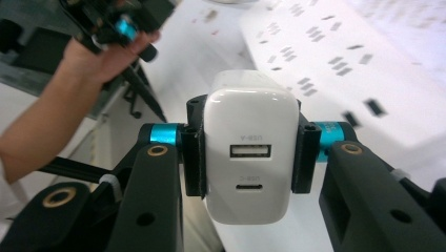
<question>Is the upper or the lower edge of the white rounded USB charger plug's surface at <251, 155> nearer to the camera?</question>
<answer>Upper.</answer>
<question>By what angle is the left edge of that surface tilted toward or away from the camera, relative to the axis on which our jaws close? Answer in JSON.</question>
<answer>{"direction": "away", "degrees": 2}</answer>
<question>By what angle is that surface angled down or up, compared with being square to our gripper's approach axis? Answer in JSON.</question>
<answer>{"direction": "down", "degrees": 1}</answer>
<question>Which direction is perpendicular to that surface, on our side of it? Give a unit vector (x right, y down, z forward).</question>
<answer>x=-0.03, y=0.32, z=-0.95</answer>
